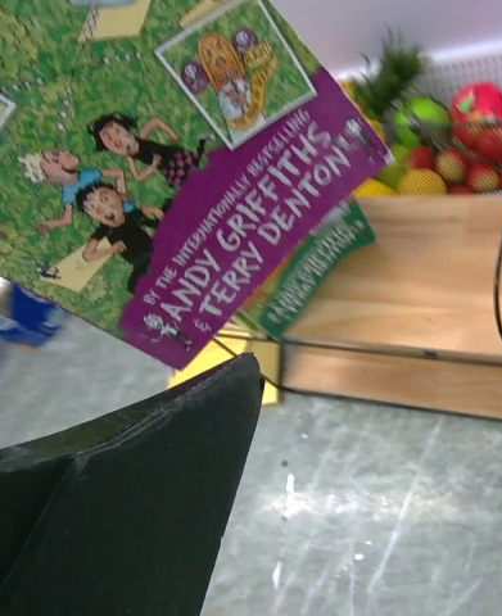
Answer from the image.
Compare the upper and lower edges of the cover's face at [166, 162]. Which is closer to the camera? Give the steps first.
Normal (right, down, forward): x=0.17, y=0.52, z=-0.84
Result: Upper

